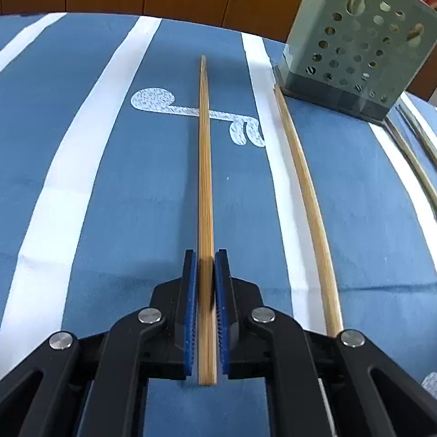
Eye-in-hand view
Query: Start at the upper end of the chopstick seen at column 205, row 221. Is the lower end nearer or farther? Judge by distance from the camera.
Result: Nearer.
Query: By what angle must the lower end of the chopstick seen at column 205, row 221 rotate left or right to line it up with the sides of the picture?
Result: Turn it 1° left.
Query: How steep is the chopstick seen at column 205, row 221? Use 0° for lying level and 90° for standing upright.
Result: 1°.
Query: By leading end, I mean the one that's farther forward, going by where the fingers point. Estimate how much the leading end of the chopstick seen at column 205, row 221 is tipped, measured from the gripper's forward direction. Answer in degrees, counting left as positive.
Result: 0
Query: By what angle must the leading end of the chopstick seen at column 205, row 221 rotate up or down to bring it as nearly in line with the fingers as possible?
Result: Turn it 34° down.
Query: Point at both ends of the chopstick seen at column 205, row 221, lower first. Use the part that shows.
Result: column 207, row 385 and column 203, row 55
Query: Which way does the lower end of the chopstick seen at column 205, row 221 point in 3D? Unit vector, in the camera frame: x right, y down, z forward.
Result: (0.04, 0.82, -0.57)
